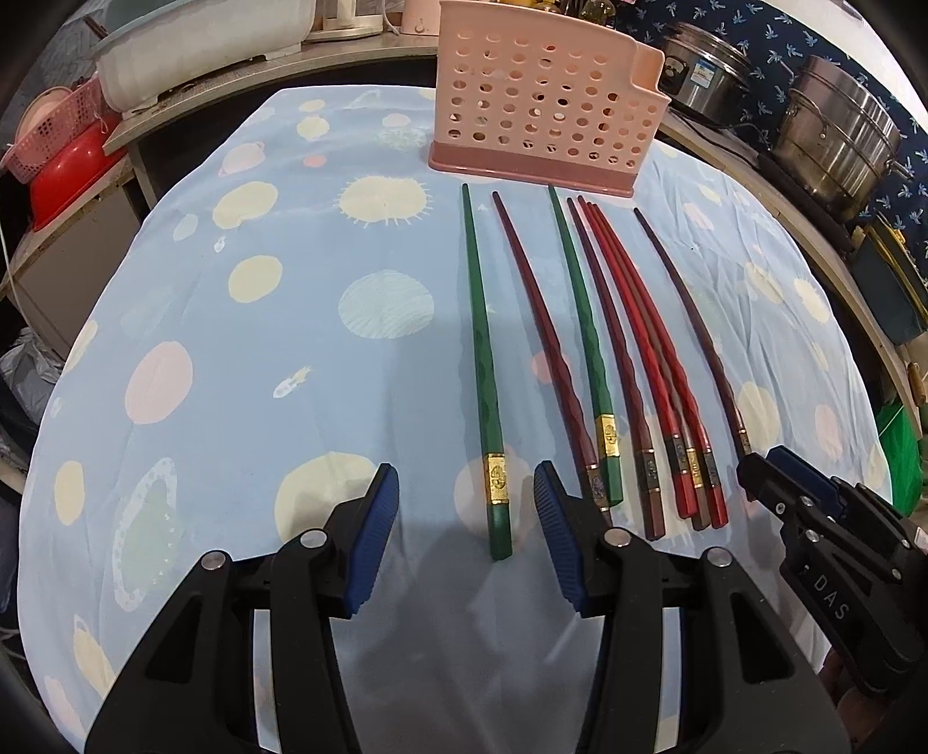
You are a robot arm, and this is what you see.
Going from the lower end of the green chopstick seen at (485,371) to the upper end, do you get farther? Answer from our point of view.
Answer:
Yes.
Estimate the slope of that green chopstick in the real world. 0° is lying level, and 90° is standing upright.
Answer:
1 degree.
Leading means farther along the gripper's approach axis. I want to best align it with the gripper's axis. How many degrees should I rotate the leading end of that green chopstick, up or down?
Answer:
Turn it 44 degrees down.
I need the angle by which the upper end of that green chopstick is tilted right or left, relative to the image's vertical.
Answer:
6 degrees left.
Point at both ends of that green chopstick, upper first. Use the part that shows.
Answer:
(464,183) and (501,559)
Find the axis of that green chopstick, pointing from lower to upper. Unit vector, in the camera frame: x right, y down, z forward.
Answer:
[-0.05, -0.86, 0.51]
